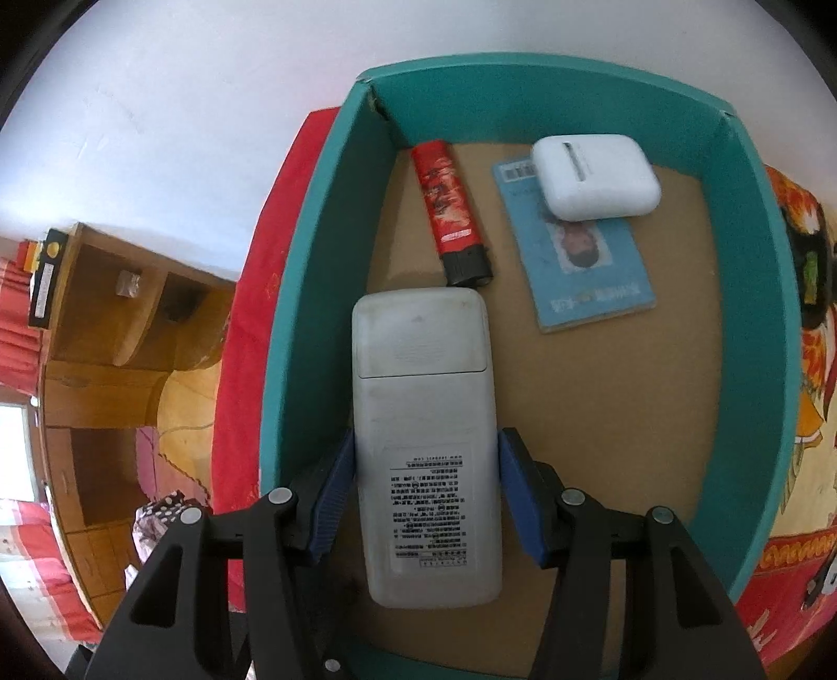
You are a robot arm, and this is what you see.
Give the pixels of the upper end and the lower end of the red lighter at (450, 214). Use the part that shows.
(426, 141) and (471, 288)

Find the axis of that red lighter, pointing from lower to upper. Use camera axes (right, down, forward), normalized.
(-0.22, -0.96, 0.17)

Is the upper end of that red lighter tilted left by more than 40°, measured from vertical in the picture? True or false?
False.

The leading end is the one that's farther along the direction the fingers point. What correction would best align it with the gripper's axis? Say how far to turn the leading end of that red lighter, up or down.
Turn it 68° down.

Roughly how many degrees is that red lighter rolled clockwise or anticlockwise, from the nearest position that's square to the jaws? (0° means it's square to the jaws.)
14° anticlockwise.

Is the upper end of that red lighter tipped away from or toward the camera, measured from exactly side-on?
Away.

